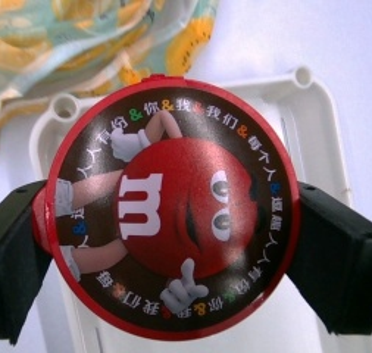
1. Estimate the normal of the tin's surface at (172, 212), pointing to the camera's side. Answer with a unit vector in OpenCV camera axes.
[0.21, 0.03, -0.98]
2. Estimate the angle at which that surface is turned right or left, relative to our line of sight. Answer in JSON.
{"direction": "right", "degrees": 10}
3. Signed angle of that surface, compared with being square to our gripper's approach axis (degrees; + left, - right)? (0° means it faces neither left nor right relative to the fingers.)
-3
